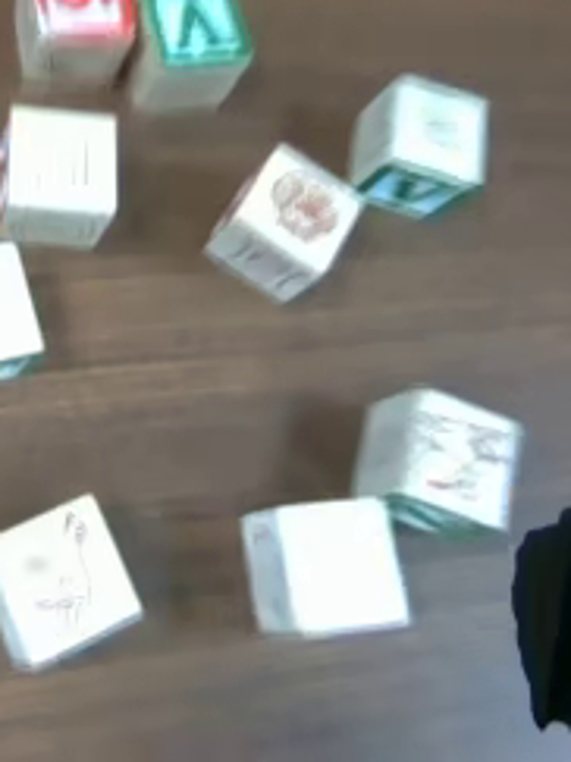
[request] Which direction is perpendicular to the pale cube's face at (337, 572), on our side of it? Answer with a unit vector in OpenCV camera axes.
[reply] x=0.38, y=-0.19, z=-0.91
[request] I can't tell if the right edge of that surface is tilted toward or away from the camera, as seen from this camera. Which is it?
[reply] away
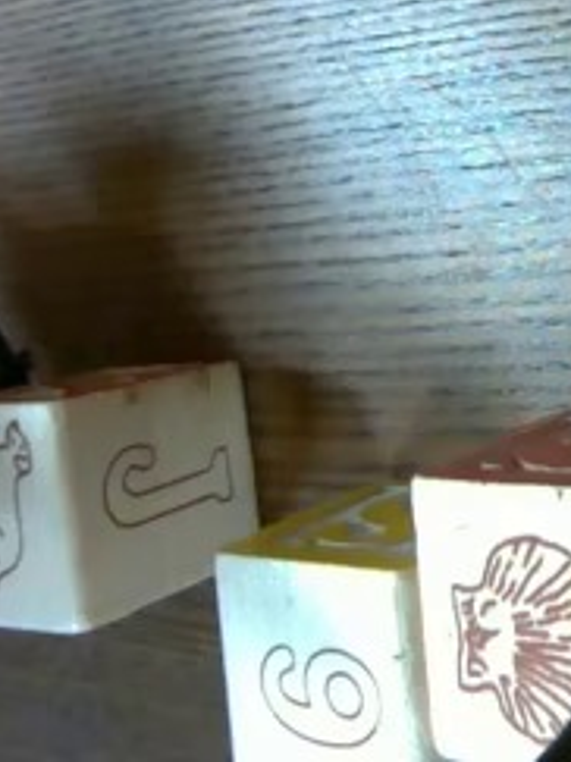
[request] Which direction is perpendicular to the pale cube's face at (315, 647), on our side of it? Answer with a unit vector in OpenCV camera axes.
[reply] x=-0.71, y=0.17, z=-0.68
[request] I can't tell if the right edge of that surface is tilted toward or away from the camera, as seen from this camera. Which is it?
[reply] toward
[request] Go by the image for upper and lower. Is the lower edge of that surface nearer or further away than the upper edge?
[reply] further away
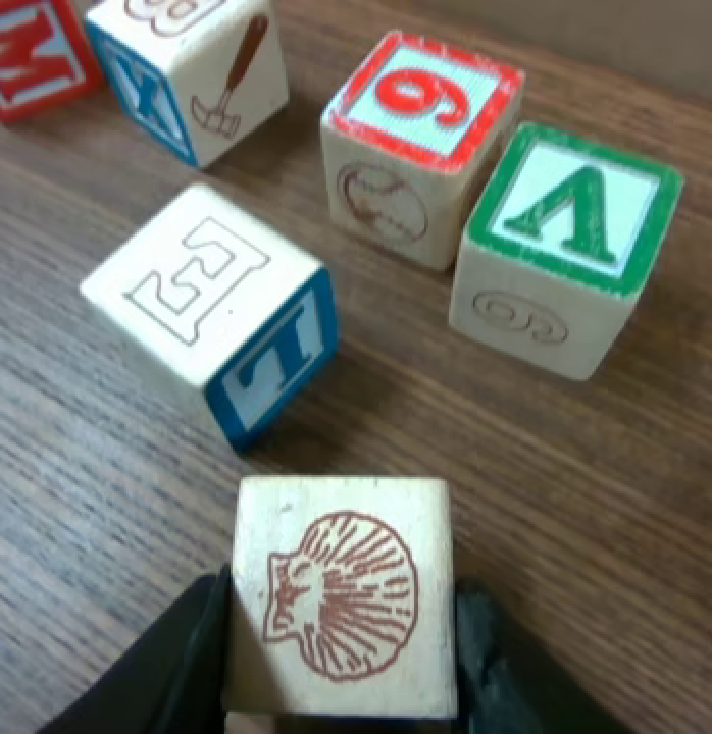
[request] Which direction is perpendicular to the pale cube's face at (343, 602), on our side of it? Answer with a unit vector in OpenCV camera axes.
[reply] x=-0.03, y=-0.40, z=-0.92
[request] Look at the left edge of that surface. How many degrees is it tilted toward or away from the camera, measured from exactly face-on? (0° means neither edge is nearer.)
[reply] away by 3 degrees
